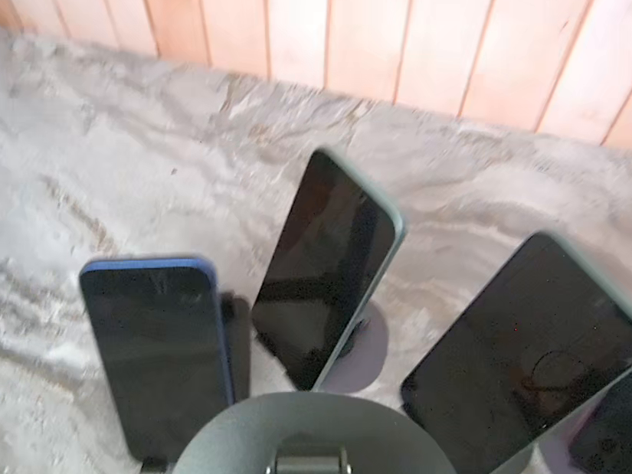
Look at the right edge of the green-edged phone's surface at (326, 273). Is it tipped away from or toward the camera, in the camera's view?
Toward.
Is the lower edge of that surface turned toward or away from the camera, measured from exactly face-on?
Away.
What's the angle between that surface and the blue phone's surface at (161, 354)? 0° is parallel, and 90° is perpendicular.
48 deg.
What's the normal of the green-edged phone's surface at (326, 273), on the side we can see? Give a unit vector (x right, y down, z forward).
(-0.71, 0.20, -0.68)
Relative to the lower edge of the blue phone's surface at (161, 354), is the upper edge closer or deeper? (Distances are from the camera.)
Closer.
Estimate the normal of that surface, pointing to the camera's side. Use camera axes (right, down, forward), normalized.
(0.02, 0.49, -0.87)
